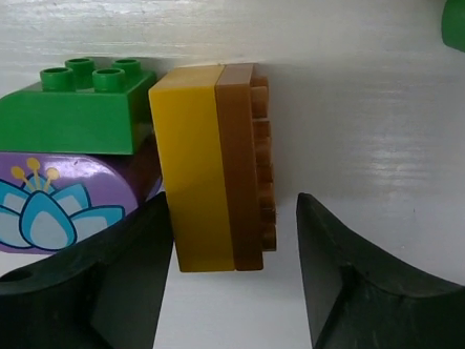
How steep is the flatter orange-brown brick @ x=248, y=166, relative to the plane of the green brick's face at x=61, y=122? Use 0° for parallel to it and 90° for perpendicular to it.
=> 2°
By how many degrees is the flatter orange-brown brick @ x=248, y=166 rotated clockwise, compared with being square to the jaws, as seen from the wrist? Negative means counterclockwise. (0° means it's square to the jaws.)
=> -5
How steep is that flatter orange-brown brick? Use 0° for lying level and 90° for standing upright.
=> 2°
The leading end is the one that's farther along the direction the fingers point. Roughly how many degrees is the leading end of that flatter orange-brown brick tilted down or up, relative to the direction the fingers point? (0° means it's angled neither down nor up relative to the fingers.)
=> 60° up
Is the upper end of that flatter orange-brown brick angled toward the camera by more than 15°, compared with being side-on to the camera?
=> yes
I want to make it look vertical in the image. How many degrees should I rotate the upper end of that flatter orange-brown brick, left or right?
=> turn it 5° right
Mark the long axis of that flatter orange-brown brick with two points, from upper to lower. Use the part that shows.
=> x=240, y=64 and x=256, y=269
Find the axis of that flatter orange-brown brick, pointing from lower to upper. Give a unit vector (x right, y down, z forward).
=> (-0.09, -0.92, -0.39)
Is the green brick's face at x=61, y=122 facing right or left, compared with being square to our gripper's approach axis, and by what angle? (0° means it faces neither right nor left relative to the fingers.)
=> 4° left
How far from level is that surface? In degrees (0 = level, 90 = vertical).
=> 4°
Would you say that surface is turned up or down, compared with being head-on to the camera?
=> down
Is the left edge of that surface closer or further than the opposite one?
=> further
